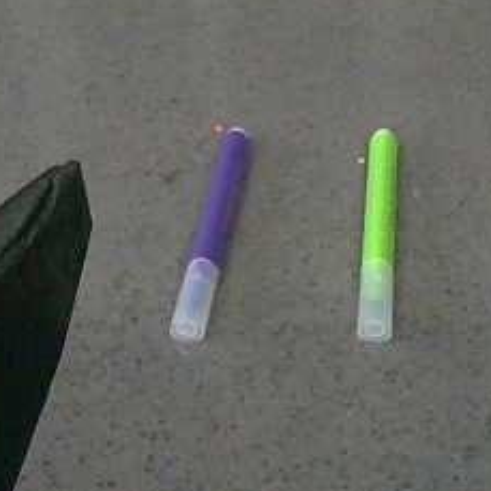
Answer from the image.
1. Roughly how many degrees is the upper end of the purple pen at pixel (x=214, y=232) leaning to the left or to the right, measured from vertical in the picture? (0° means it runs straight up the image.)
15° right.
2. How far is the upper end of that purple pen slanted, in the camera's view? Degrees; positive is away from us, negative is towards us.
42
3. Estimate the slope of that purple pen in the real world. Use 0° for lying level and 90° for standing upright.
2°.
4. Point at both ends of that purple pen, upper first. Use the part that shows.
(x=240, y=128) and (x=185, y=341)
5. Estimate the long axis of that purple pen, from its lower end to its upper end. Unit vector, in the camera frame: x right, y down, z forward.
[0.15, -0.74, 0.66]
